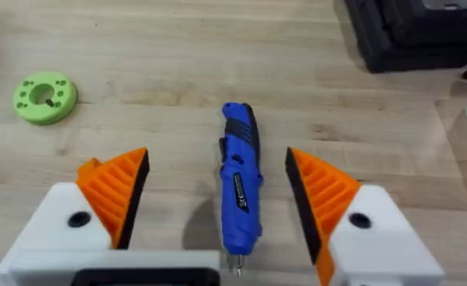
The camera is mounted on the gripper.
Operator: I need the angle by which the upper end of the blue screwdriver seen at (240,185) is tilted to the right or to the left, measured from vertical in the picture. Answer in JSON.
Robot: {"direction": "none", "degrees": 0}
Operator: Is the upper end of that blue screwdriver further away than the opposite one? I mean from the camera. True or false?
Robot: True.
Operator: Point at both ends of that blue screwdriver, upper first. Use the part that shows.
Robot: (239,102) and (241,276)
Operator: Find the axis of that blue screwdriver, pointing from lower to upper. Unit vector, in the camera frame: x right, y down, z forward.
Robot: [0.00, -0.92, 0.39]
